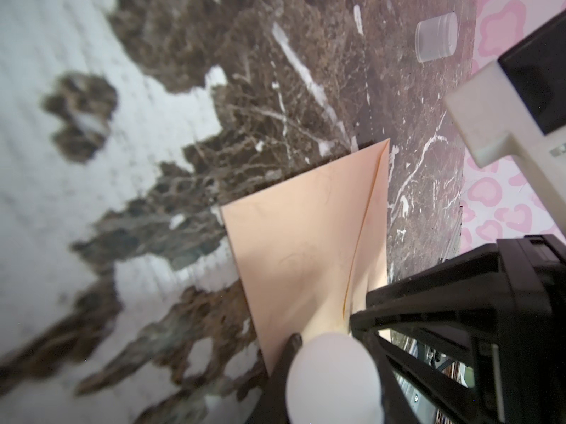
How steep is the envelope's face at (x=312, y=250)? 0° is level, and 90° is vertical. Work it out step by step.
Normal (right, down, forward): (0.68, 0.12, -0.72)
Up: (0.70, 0.12, -0.71)
Result: 1 deg.

